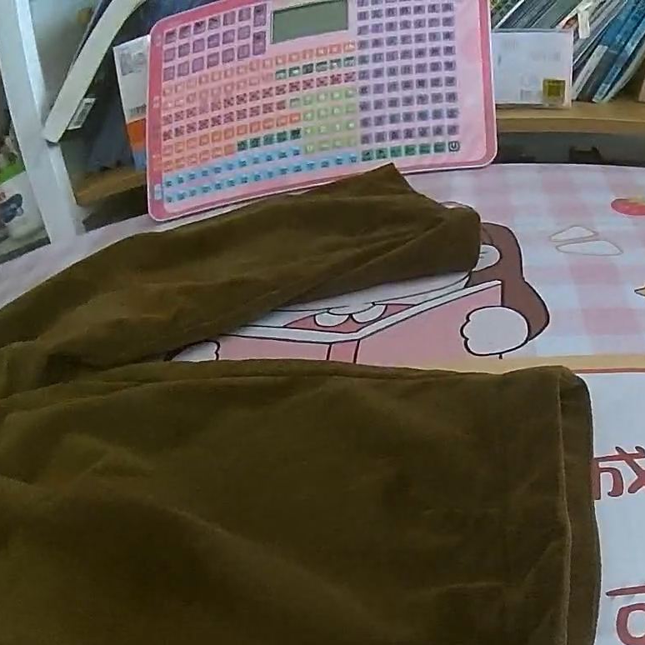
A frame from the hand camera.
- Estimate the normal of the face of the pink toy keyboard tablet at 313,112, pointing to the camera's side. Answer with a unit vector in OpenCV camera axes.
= x=-0.19, y=0.07, z=-0.98
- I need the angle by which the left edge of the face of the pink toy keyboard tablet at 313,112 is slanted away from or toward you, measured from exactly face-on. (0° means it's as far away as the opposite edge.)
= 13° away from me
